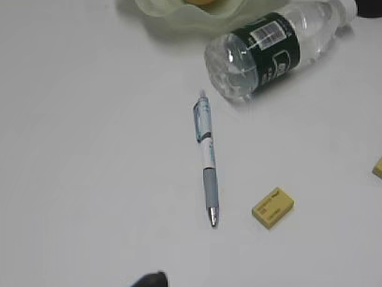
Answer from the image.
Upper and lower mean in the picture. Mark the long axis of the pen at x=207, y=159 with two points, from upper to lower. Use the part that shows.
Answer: x=199, y=90 and x=215, y=227
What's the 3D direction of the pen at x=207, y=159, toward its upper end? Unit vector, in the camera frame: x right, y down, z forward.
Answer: x=-0.07, y=-0.81, z=0.59
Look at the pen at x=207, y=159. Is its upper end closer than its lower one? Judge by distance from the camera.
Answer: No
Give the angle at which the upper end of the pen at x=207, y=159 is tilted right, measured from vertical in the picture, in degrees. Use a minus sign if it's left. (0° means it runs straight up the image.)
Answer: -7
